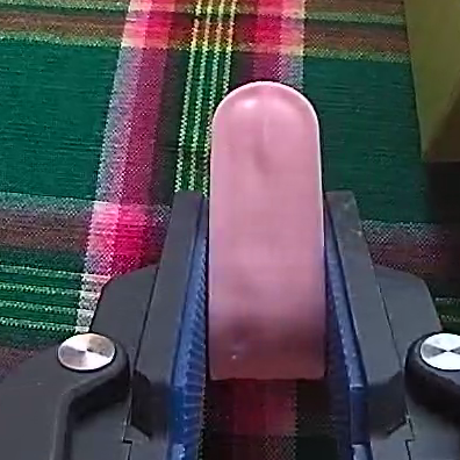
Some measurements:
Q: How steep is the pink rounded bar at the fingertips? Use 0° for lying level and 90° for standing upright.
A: 8°
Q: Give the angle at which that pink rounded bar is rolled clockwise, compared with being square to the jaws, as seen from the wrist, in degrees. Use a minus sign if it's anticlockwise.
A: 0
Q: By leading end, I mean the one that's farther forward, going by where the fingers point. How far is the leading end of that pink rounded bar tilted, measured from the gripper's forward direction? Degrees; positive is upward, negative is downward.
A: 46
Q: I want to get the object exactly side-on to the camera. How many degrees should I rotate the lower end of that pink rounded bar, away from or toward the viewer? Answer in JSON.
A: {"turn": "away", "degrees": 13}
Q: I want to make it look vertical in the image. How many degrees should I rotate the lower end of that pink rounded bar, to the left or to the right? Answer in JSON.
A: {"turn": "none", "degrees": 0}
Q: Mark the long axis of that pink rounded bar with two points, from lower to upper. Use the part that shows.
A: 264,380 and 264,81
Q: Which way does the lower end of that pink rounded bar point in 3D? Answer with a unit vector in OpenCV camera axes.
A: (-0.02, 0.98, -0.22)
